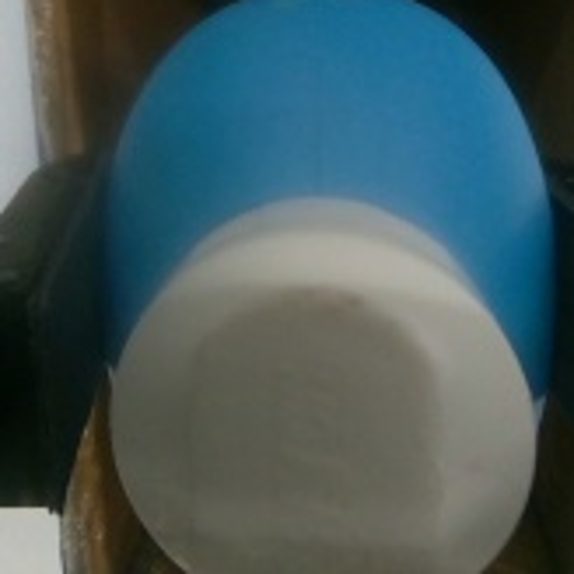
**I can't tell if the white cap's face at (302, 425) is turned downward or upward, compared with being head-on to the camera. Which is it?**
Down

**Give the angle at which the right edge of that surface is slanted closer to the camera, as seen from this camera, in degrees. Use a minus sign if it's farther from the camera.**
2

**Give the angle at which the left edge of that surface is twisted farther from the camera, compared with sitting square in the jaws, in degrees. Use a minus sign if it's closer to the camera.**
6

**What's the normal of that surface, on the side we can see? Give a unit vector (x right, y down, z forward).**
x=-0.04, y=0.31, z=-0.95

